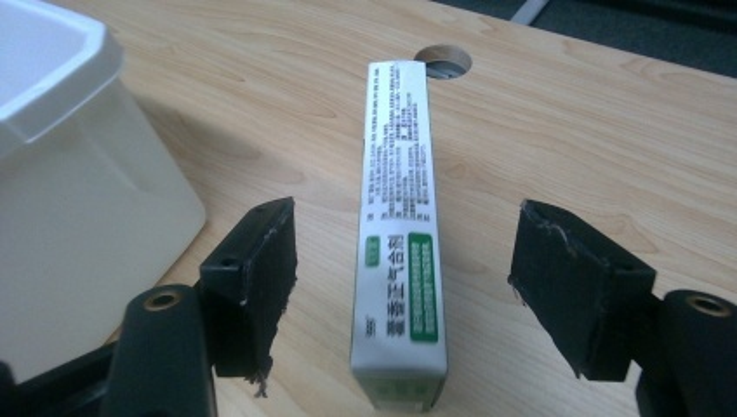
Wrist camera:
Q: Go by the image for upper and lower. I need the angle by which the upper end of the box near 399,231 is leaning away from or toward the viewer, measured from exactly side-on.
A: 37 degrees away.
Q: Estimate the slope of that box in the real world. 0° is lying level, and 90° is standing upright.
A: 1 degree.
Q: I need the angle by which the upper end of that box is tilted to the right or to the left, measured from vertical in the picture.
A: 0 degrees.
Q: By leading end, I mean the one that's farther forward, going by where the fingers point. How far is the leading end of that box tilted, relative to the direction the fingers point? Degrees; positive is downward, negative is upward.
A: -39
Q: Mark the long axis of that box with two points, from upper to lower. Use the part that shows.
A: 399,62 and 399,409
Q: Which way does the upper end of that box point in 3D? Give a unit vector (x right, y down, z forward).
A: x=0.05, y=-0.84, z=0.55
